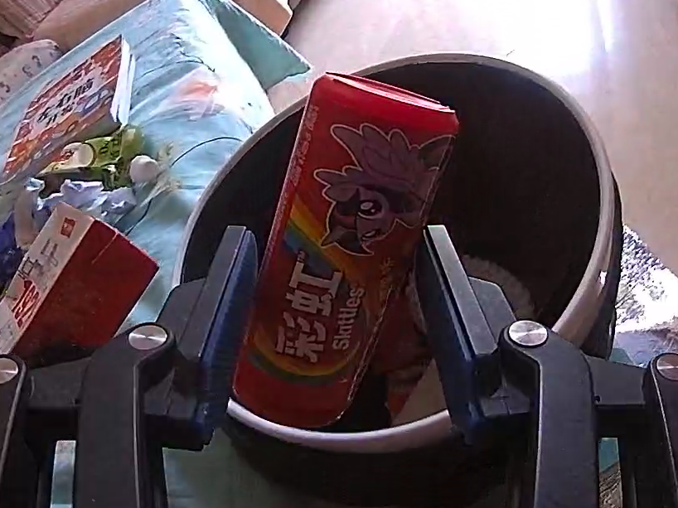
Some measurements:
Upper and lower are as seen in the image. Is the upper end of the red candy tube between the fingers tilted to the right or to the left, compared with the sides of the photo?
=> right
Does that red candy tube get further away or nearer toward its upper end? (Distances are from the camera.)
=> nearer
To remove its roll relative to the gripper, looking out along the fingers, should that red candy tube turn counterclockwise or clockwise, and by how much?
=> turn it 13 deg CCW
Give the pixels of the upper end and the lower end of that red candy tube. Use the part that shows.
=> [385, 83] and [288, 426]
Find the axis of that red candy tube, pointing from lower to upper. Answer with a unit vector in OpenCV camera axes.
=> [0.24, -0.87, -0.44]
